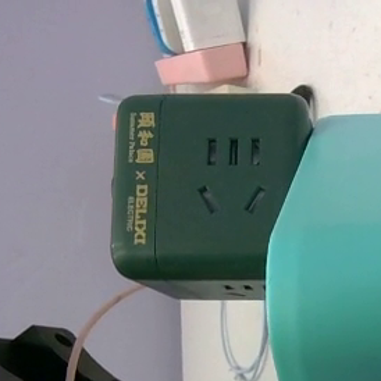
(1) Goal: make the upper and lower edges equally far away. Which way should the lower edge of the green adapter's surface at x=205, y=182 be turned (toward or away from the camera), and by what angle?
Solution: turn it 20 deg away from the camera
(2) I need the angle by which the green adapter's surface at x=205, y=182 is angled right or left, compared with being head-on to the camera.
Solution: 17 deg left
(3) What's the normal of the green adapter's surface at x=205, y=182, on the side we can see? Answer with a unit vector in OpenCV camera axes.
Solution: (-0.31, -0.31, -0.90)
